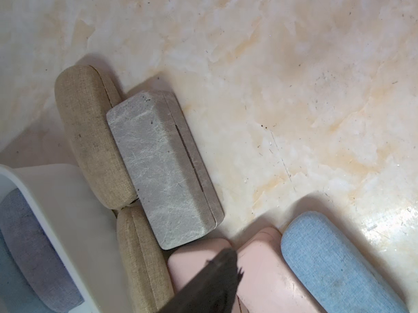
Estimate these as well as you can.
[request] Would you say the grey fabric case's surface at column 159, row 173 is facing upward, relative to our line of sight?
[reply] No
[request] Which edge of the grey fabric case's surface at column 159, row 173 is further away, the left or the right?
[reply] Left
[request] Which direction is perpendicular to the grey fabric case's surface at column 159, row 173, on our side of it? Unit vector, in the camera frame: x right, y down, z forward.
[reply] [-0.61, 0.17, -0.78]
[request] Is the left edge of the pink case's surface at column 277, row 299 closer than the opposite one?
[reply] No
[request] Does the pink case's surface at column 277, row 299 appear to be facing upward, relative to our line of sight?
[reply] No
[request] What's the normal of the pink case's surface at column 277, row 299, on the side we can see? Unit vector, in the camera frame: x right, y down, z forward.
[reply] [-0.58, 0.16, -0.80]
